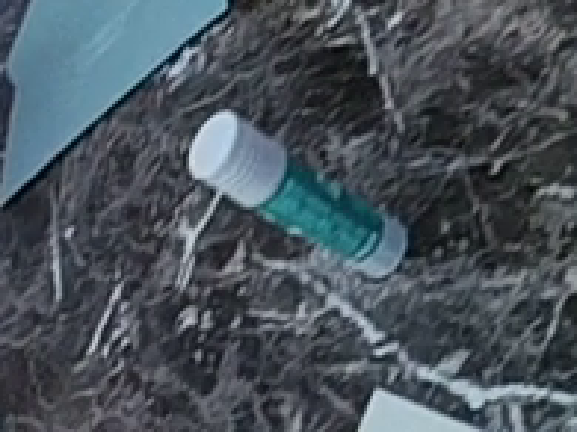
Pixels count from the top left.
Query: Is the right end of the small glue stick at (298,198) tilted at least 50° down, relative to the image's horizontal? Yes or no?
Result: No.
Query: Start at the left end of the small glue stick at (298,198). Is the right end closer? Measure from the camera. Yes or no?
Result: No.
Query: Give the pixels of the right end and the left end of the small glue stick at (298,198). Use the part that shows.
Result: (402,258) and (195,137)
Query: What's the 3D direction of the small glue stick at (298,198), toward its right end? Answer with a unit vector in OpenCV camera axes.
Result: (0.71, 0.39, 0.59)
